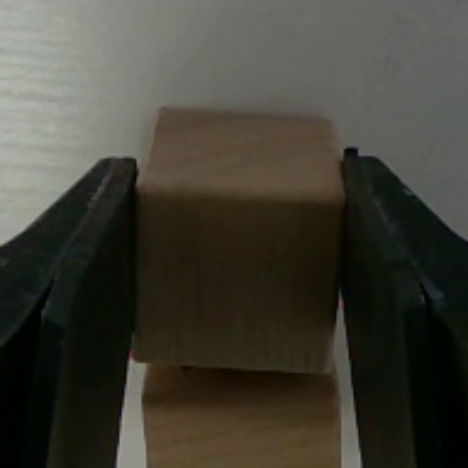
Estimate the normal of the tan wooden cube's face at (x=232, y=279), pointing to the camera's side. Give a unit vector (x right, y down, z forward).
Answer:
x=-0.06, y=0.44, z=-0.89
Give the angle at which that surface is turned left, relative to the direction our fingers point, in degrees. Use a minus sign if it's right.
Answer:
3
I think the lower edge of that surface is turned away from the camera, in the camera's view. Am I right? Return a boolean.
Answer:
true
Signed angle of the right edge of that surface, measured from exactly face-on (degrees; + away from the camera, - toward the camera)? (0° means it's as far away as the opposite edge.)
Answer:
-4
